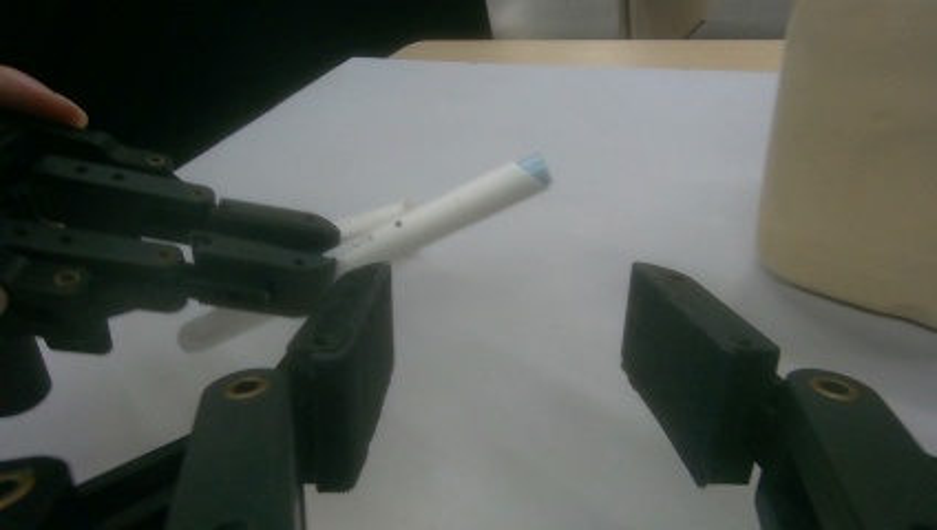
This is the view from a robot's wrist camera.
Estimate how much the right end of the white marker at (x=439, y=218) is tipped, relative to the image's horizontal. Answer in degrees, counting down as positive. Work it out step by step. Ends: right (x=547, y=170); left (x=331, y=267)
Result: -24
